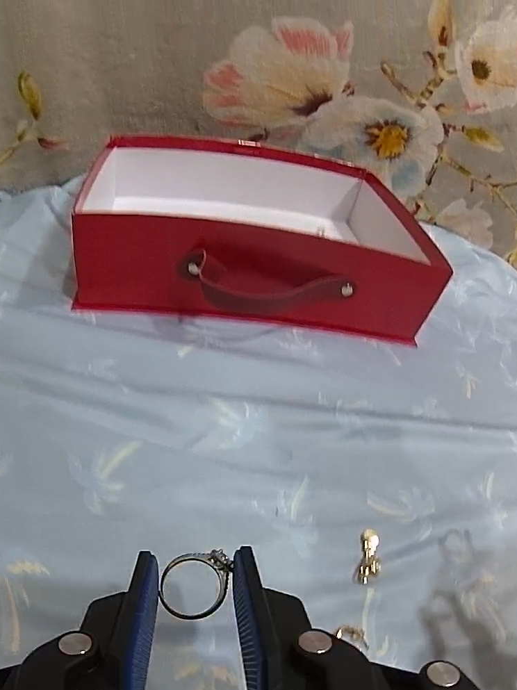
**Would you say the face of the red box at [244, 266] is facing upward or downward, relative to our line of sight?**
downward

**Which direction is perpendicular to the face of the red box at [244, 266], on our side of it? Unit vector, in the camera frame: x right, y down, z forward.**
[0.11, 0.66, -0.74]

